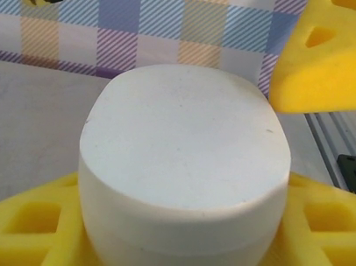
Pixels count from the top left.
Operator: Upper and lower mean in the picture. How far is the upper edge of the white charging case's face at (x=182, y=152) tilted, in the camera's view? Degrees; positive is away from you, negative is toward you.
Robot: 49
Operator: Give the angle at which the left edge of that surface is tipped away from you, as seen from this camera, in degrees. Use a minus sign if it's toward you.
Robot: -6
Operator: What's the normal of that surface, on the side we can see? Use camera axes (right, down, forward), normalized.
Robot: x=0.06, y=-0.78, z=-0.62
